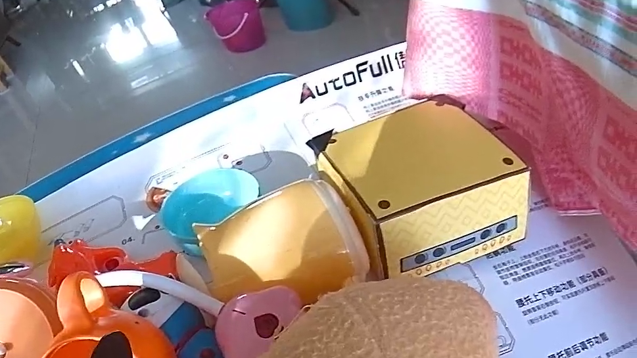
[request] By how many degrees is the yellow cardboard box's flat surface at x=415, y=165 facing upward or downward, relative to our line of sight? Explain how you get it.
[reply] Normal (right, down, forward): (-0.22, -0.76, -0.61)
Result: upward by 52°
